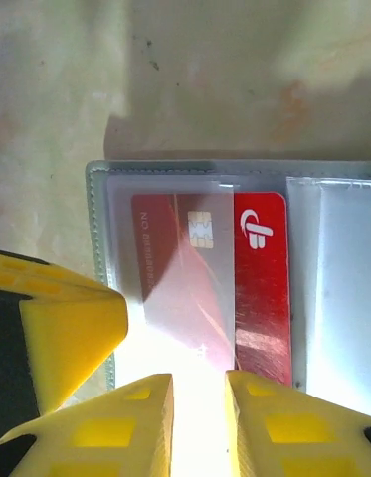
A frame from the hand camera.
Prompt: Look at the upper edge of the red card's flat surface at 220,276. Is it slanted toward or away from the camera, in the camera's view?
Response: toward

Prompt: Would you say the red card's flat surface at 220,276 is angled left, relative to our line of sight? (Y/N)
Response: Y

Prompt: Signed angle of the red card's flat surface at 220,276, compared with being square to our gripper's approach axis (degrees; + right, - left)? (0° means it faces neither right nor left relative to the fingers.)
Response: -39

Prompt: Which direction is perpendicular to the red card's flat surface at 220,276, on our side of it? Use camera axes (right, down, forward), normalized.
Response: x=-0.64, y=0.22, z=-0.74

